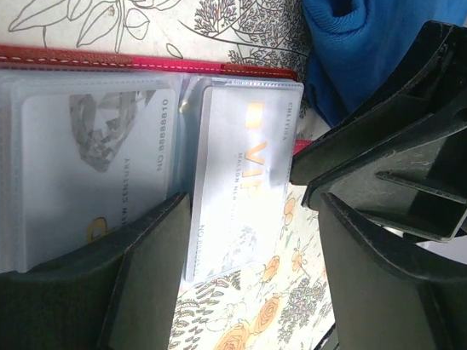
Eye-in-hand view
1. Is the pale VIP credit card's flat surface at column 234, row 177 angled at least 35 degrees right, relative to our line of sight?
yes
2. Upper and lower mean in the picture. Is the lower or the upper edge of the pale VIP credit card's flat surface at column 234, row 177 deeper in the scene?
the lower edge
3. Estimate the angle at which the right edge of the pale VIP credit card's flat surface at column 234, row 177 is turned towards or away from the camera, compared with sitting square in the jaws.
away from the camera by 48 degrees
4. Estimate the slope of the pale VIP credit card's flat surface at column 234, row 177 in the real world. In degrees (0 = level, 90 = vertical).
4 degrees
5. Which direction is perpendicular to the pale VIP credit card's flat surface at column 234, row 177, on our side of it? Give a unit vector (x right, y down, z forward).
(0.70, 0.32, -0.64)
